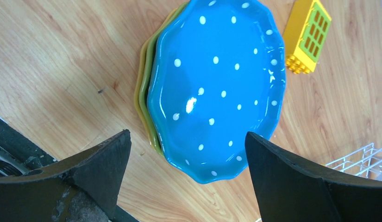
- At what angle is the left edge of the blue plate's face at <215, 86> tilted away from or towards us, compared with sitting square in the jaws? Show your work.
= Normal (right, down, forward): (0.60, 0.17, -0.78)
Line between the fingertips: (1.00, 0.01, 0.02)
Result: Towards by 36°.
